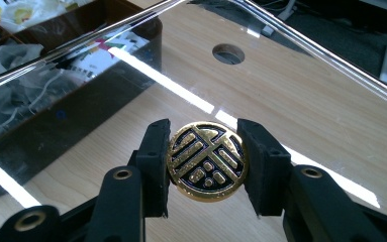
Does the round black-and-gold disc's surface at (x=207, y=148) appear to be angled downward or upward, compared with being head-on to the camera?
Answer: Upward.
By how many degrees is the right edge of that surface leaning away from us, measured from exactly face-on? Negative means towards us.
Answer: 5
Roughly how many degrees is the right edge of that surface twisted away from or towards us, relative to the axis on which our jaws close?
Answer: 1 deg towards us.
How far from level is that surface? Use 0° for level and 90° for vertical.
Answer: 7 deg.
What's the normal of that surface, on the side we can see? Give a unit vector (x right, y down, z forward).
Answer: (0.02, -0.52, -0.85)
